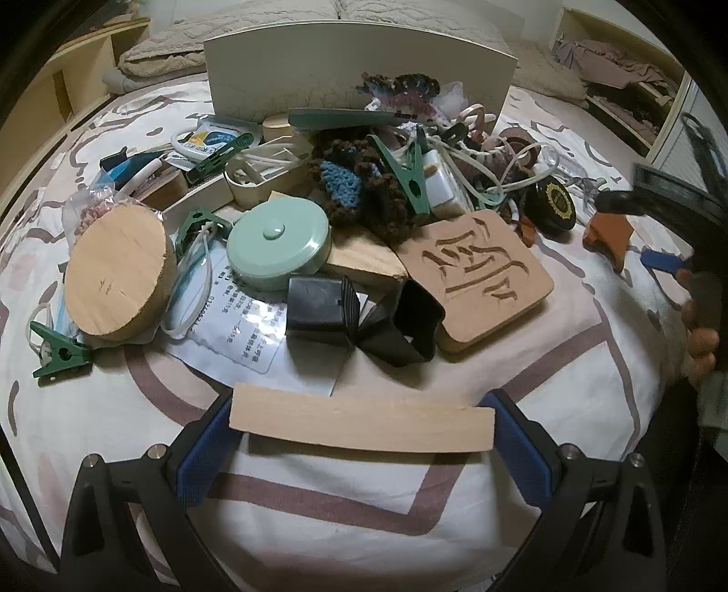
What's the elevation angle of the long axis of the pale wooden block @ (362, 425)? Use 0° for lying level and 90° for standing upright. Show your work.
Ends: left (231, 402); right (493, 431)
Axis, right to left (right, down, forward): (-0.99, -0.14, -0.02)
Up: (0.09, -0.52, -0.85)
Result: 0 deg
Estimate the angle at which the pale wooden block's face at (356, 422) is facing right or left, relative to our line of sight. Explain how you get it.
Normal (right, down, forward): (0.07, -0.38, -0.92)
Result: 3 deg right
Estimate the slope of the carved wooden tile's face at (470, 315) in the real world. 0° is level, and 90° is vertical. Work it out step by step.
Normal (right, down, forward): (0.04, -0.51, -0.86)
Up: (0.09, -0.52, -0.85)
Result: 3 deg
